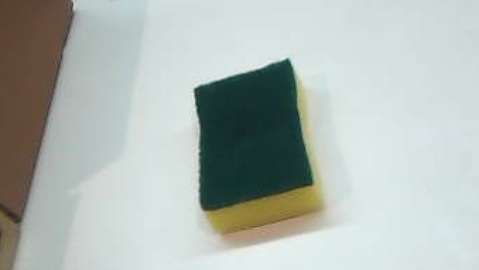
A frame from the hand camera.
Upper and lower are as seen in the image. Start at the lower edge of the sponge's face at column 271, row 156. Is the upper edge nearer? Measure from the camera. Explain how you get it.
Normal (right, down, forward): [-0.31, -0.59, -0.75]
Result: No
